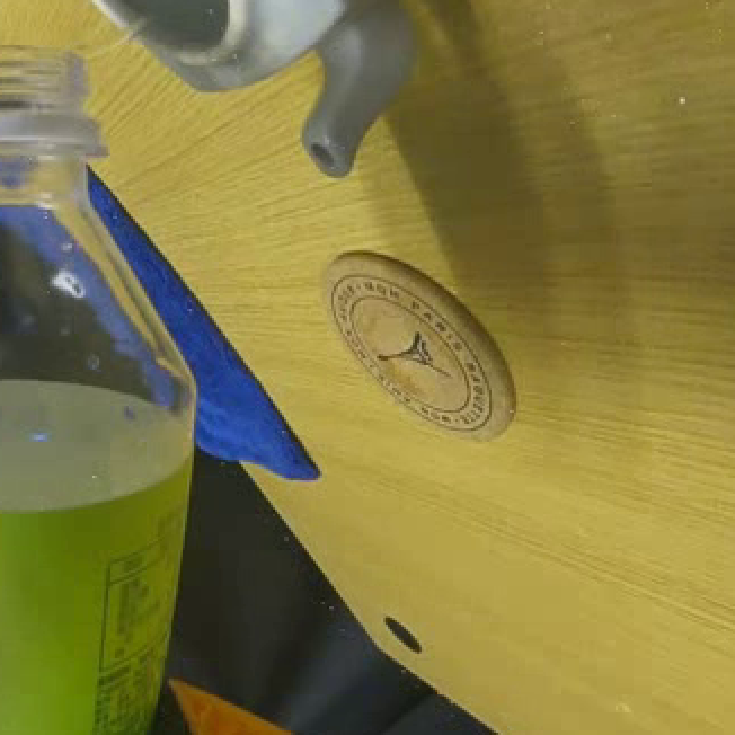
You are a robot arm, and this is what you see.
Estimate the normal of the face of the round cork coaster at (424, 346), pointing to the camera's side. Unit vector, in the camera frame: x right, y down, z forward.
(-0.66, 0.64, -0.40)
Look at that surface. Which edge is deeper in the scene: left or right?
The left edge.
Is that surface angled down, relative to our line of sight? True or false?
True.
